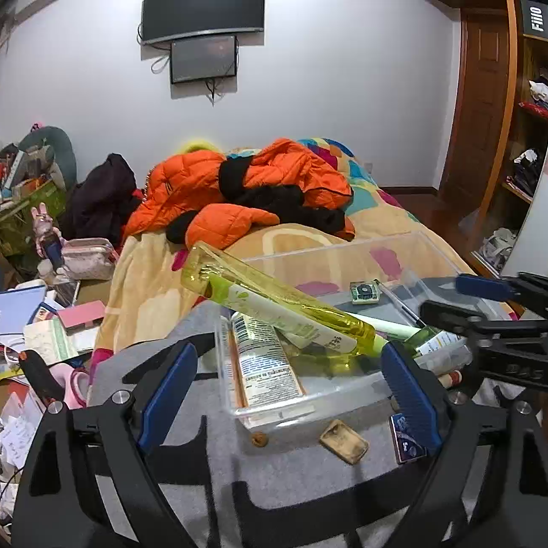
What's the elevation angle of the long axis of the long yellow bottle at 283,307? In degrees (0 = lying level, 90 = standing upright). 25°
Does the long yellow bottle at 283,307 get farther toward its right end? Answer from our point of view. yes
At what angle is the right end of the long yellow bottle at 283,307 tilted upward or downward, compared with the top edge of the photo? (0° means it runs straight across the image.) 24° down
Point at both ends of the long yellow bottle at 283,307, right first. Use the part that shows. 383,349 and 185,261
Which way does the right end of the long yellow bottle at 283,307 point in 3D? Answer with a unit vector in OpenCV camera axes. [0.90, 0.42, 0.13]
